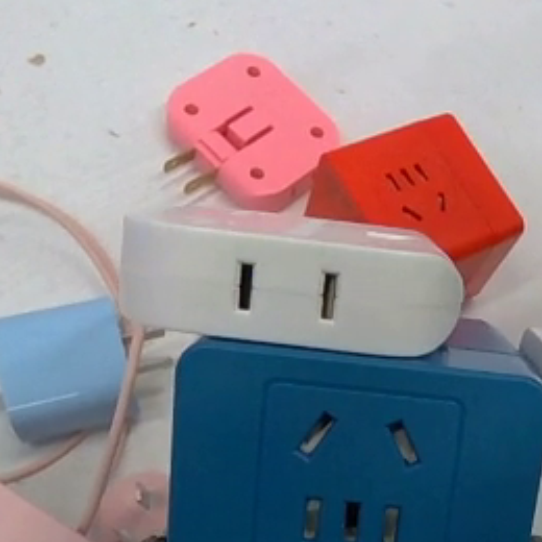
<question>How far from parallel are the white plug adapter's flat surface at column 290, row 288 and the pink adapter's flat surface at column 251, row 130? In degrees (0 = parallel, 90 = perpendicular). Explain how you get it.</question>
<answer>Normal (right, down, forward): [-0.02, 0.22, -0.98]
Other normal: [0.12, -0.49, -0.86]
Result: 43°</answer>
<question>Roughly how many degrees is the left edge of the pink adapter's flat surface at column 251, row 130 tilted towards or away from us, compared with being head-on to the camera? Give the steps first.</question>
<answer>Normal (right, down, forward): [0.12, -0.49, -0.86]
Result: towards by 8°</answer>
